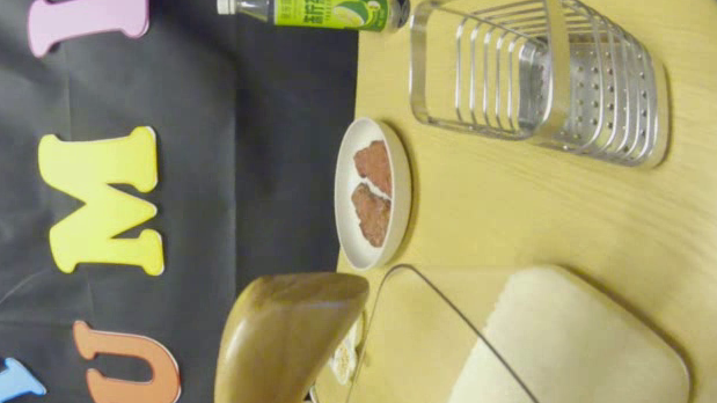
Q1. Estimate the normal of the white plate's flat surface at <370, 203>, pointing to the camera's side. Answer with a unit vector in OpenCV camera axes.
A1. x=-0.93, y=-0.04, z=-0.36

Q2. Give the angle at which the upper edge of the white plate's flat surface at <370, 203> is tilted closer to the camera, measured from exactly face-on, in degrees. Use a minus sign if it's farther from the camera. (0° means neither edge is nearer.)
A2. -6

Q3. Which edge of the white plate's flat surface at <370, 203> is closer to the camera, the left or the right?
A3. Right.

